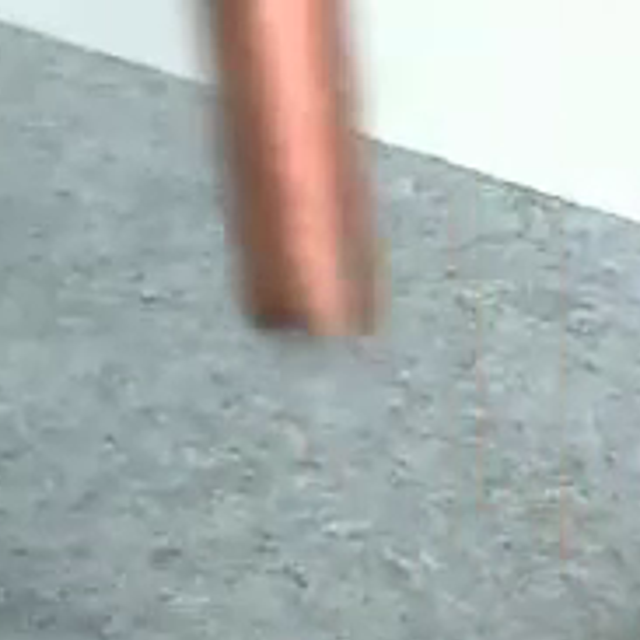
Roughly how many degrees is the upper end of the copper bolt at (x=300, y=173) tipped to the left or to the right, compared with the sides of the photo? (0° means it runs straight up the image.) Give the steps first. Ends: upper (x=282, y=0); lower (x=317, y=333)
Result: 6° to the left
